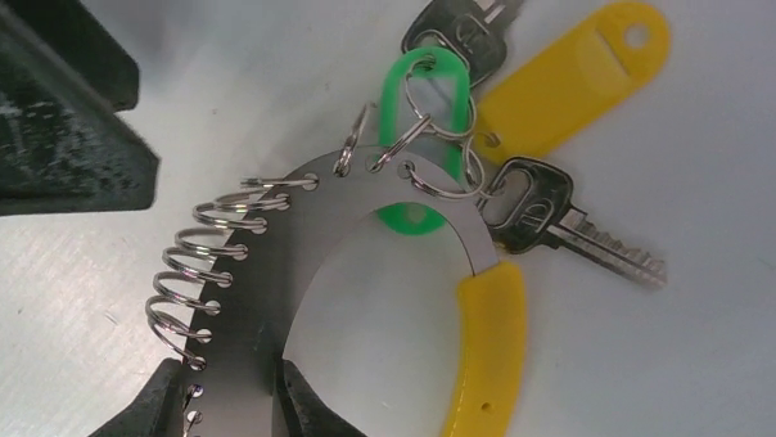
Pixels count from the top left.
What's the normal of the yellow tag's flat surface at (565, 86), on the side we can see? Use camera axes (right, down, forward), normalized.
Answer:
x=0.06, y=0.05, z=-1.00
